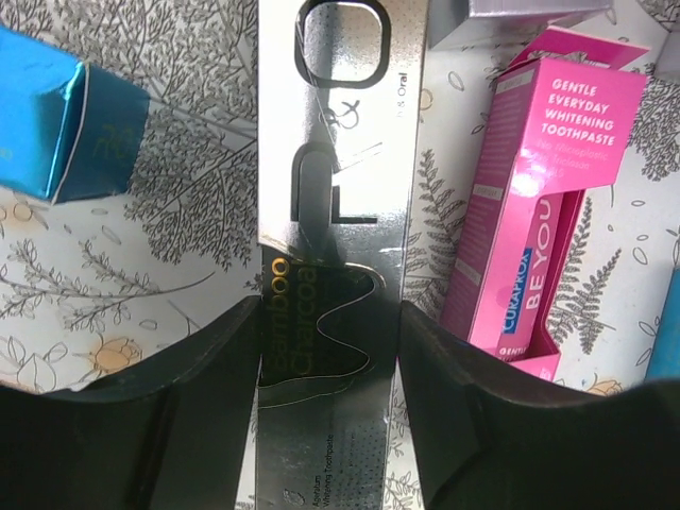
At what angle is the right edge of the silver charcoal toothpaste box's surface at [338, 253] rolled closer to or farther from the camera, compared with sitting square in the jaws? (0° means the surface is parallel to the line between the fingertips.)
0 deg
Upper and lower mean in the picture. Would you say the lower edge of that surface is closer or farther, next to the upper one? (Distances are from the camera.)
farther
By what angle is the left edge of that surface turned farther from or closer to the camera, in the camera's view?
1 deg closer to the camera
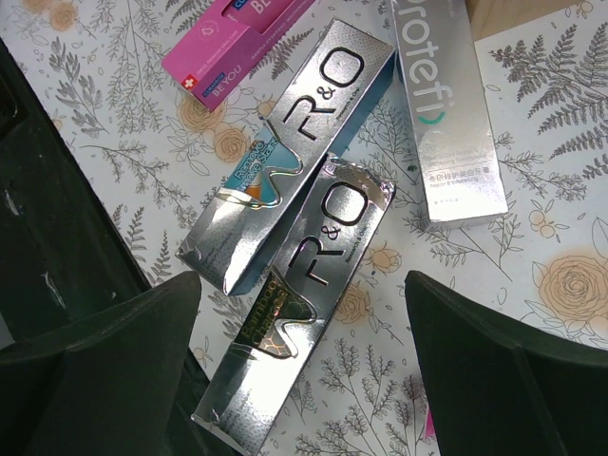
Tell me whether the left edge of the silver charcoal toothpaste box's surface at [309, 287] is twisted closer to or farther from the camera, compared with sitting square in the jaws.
farther from the camera
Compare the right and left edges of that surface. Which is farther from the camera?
the left edge
